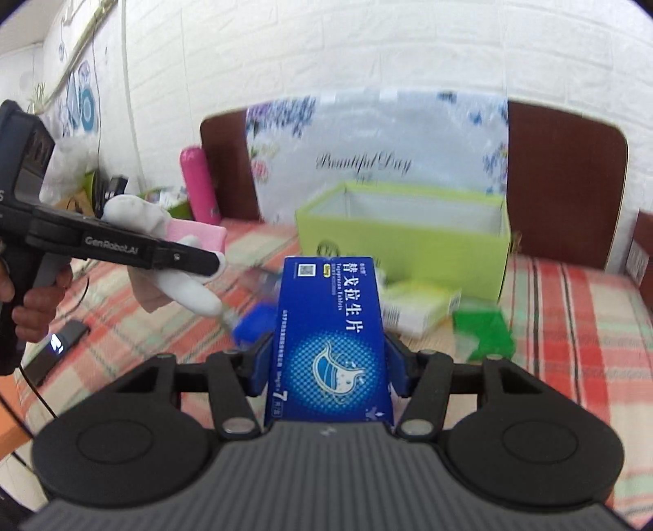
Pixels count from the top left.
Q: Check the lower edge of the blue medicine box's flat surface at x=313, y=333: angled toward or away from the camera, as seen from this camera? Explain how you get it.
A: Normal (right, down, forward): [-0.04, -0.75, -0.66]
Result: Toward.
